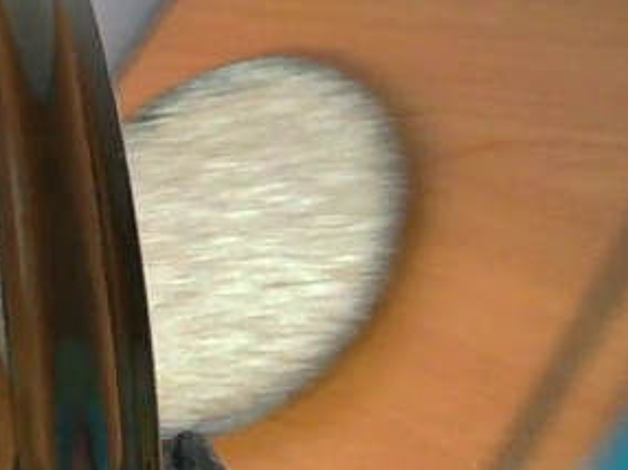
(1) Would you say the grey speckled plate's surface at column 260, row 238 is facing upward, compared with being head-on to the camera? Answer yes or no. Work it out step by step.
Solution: Normal (right, down, forward): (-0.50, -0.44, -0.75)
Result: yes
